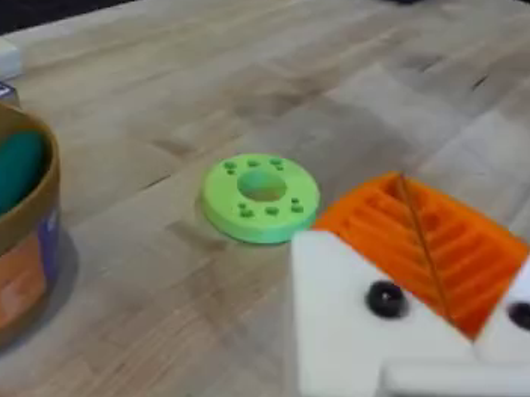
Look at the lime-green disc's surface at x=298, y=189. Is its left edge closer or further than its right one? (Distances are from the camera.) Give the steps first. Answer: Normal (right, down, forward): x=0.09, y=-0.75, z=-0.65
Result: Closer
